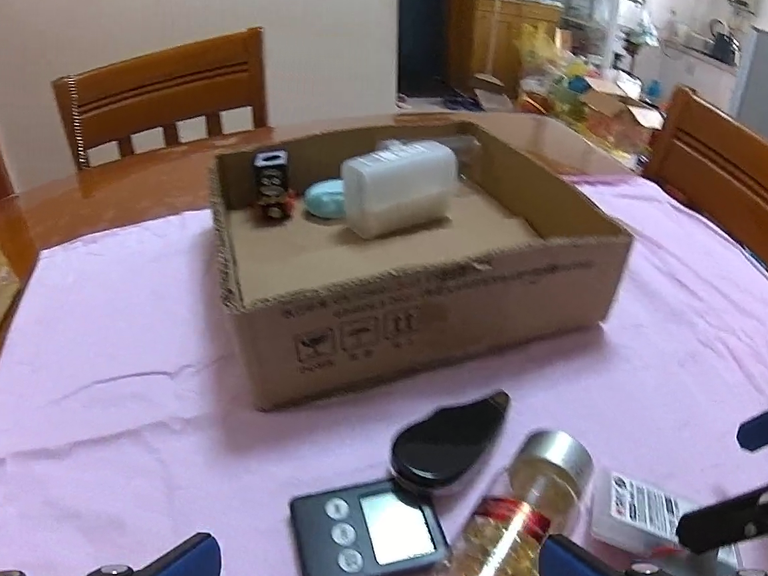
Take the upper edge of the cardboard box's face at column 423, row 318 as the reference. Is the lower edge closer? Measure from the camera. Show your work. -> Normal (right, down, forward): (0.34, 0.56, -0.76)
Result: nope
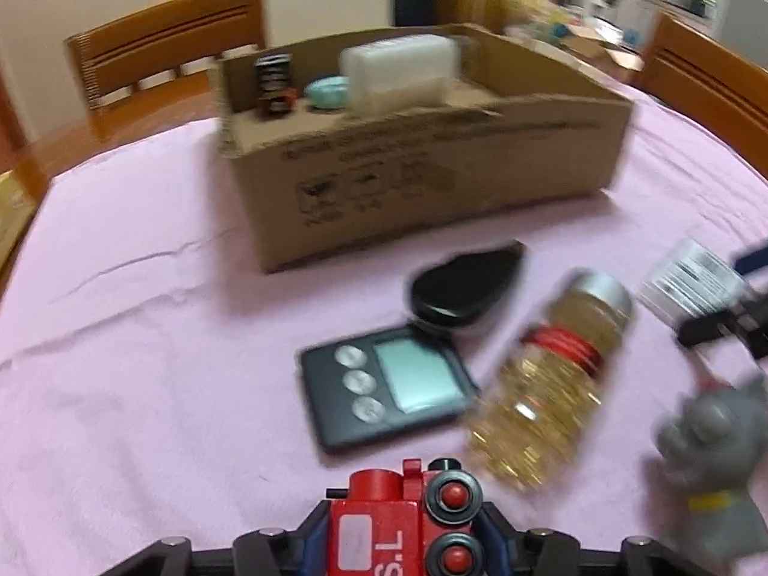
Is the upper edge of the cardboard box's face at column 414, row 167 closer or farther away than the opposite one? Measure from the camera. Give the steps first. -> Normal (right, down, forward): (0.37, 0.64, -0.67)
Result: closer
